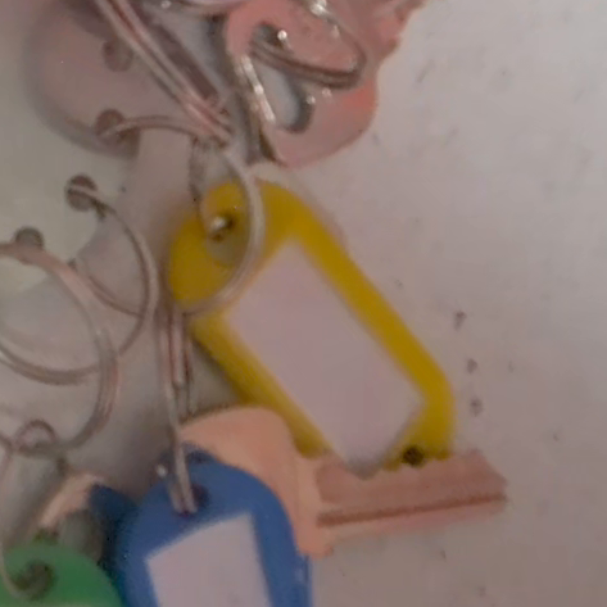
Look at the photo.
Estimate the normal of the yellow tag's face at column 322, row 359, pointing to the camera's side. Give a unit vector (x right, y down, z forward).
[0.68, 0.10, -0.72]
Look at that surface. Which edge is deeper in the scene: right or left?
Right.
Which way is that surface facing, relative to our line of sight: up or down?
Down.
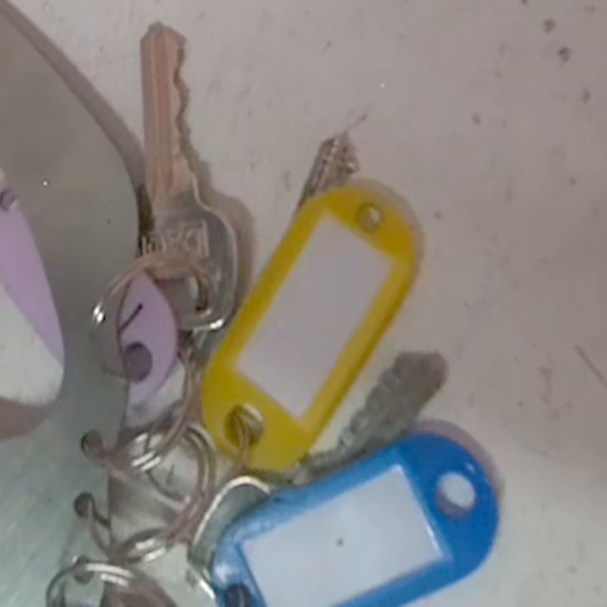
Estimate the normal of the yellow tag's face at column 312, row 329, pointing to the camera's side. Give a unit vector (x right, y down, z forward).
[-0.23, -0.02, -0.97]
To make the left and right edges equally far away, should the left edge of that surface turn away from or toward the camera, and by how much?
Turn it 13 deg toward the camera.
